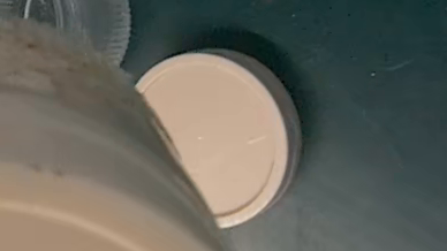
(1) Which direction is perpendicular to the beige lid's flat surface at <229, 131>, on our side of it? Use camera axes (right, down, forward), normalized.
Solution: x=-0.33, y=0.15, z=-0.93
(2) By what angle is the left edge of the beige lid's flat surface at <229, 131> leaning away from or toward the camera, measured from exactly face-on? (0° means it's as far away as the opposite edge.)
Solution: away by 19 deg
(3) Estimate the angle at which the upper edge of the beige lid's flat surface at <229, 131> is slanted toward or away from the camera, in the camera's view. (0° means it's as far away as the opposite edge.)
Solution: toward by 9 deg
